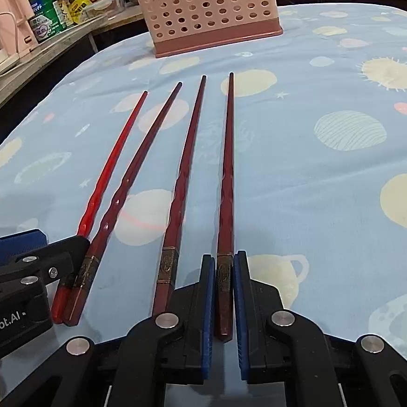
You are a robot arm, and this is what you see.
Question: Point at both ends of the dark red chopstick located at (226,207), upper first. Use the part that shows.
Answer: (231,72) and (221,341)

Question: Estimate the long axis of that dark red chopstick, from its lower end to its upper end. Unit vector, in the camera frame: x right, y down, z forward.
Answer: x=0.08, y=-0.75, z=0.65

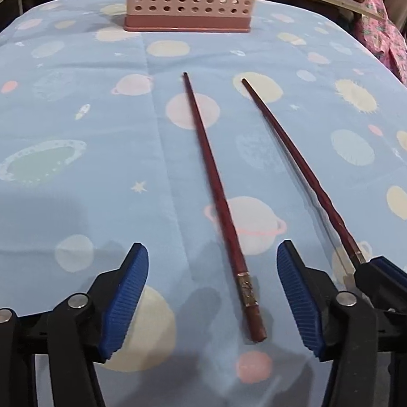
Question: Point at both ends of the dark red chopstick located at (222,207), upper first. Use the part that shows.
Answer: (184,72) and (260,341)

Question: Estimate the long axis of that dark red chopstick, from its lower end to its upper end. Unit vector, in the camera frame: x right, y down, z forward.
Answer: x=-0.20, y=-0.84, z=0.50

